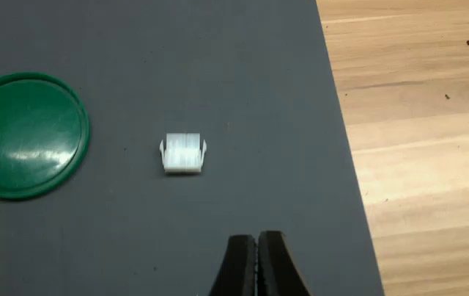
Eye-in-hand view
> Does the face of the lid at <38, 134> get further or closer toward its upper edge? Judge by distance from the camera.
further
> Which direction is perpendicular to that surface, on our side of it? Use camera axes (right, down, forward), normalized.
[0.10, -0.30, -0.95]
